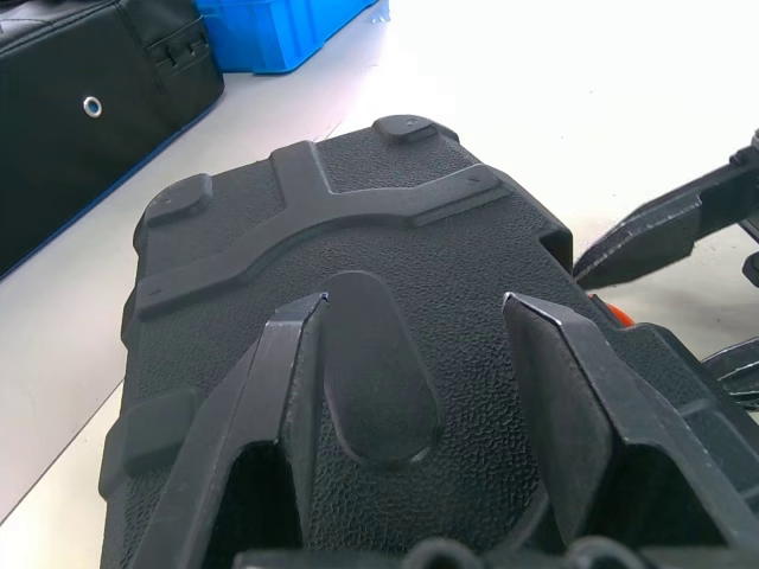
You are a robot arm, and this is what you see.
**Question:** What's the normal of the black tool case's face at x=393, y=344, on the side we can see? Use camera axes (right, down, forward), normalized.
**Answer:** x=-0.17, y=-0.68, z=-0.71

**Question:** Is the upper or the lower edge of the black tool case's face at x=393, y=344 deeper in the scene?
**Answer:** the upper edge

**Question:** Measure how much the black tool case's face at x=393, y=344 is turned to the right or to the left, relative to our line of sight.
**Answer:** 11 degrees to the left

